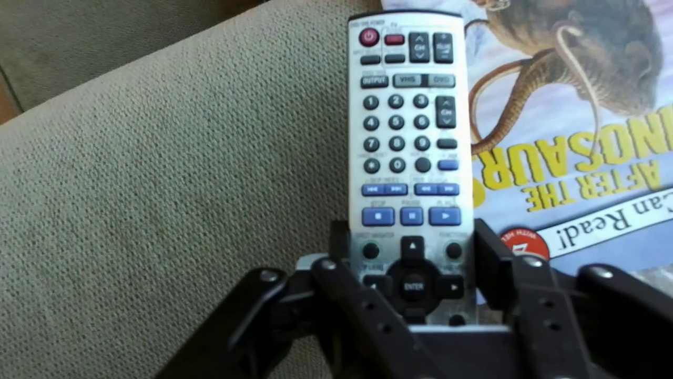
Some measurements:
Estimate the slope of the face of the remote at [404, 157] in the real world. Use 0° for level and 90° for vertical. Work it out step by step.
Normal (right, down, forward): x=-0.02, y=-0.13, z=-0.99
Up: x=-0.06, y=-0.09, z=-0.99
Result: 3 deg

